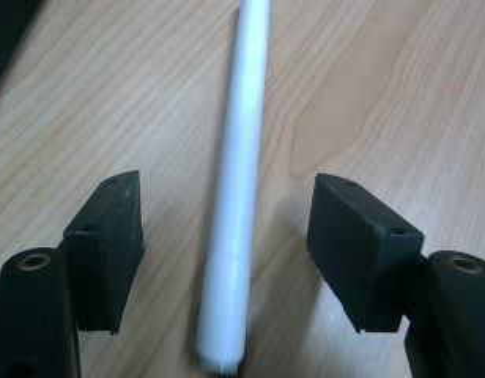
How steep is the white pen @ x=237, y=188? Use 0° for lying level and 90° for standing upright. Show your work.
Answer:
Ends: upper x=256, y=0; lower x=217, y=373
Axis, lower to upper (right, down, forward): x=0.09, y=-0.91, z=0.41
Up: x=0.14, y=-0.43, z=-0.89
Result: 2°
